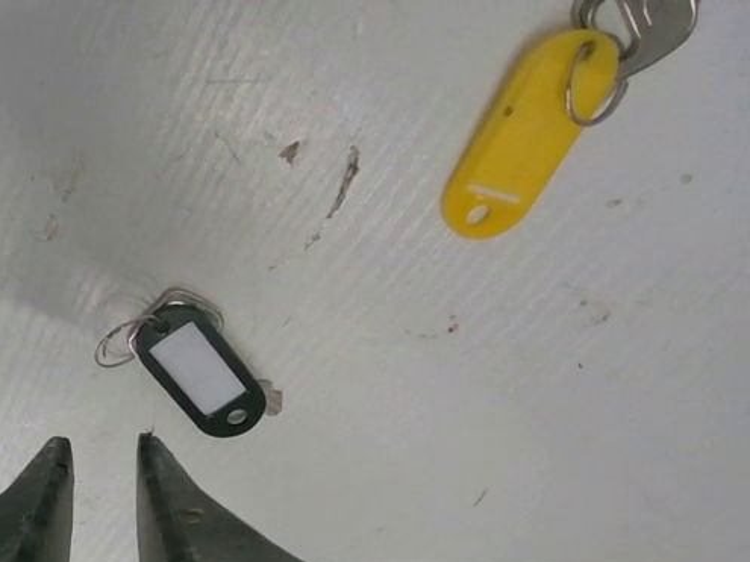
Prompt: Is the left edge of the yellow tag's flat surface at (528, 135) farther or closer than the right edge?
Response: closer

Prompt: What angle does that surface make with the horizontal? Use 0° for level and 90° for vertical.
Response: 3°

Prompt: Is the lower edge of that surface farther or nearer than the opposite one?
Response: farther

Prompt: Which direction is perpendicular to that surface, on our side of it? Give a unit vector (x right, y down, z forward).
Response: x=0.32, y=0.49, z=-0.81

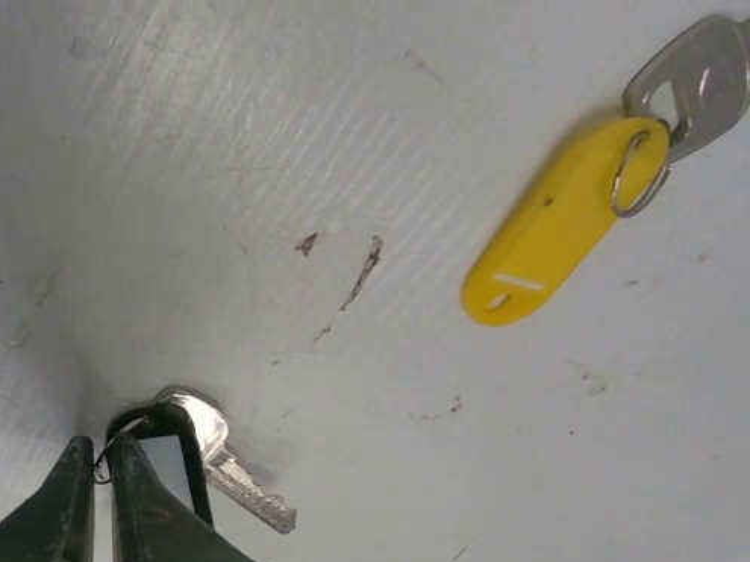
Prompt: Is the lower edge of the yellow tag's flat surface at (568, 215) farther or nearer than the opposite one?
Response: farther

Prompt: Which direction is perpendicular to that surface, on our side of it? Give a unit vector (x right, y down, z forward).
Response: x=0.42, y=0.55, z=-0.72

